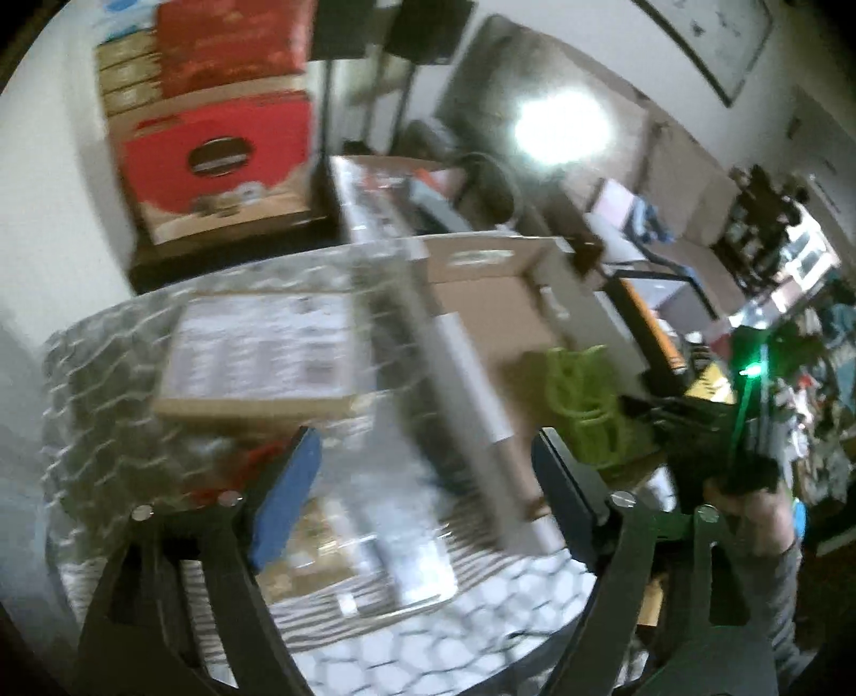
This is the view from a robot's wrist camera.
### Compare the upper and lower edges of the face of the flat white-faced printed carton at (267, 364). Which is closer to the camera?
lower

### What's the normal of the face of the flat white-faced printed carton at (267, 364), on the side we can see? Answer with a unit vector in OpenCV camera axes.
x=0.17, y=-0.58, z=-0.80

